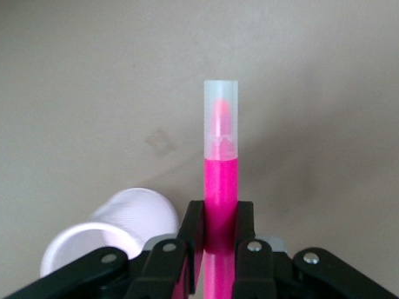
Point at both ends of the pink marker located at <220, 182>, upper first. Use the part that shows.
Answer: <220, 81> and <220, 298>
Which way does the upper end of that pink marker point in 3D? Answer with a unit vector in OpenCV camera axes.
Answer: (0.00, -1.00, -0.03)
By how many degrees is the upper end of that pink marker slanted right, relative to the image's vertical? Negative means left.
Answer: 0
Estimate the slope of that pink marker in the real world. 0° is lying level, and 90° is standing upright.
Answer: 12°
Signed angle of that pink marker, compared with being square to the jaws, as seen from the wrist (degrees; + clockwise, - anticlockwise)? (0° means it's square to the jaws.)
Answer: 1
